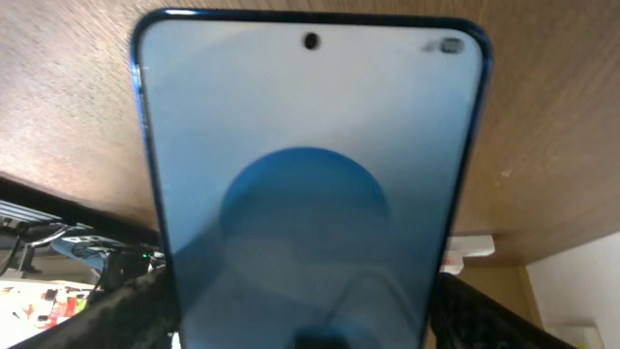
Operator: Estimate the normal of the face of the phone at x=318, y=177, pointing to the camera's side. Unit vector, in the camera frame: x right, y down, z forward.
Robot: x=-0.01, y=0.40, z=-0.91
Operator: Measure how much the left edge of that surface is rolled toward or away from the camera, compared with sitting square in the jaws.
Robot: 0 degrees
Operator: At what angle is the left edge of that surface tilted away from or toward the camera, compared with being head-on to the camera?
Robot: 1 degree toward
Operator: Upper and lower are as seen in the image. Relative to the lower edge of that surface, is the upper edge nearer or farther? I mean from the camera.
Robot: Nearer
